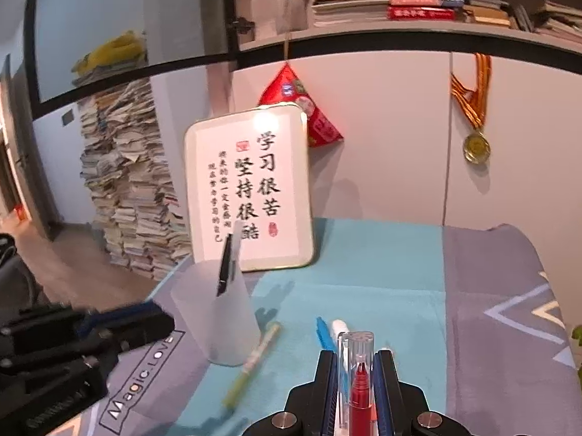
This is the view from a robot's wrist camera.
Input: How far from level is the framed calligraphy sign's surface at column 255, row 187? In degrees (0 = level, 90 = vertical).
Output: 65 deg.
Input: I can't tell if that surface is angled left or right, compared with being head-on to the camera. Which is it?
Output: Left.
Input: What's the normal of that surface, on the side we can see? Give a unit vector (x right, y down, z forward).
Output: x=-0.17, y=0.02, z=-0.98
